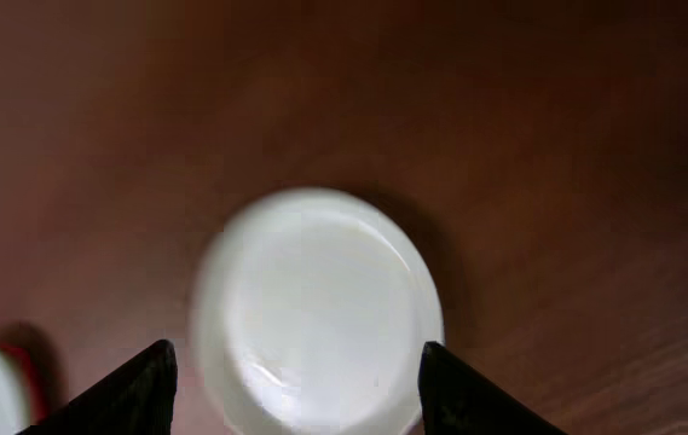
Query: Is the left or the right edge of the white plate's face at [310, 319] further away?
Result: The left edge.
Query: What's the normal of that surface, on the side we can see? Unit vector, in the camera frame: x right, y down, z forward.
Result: [-0.29, -0.14, -0.95]
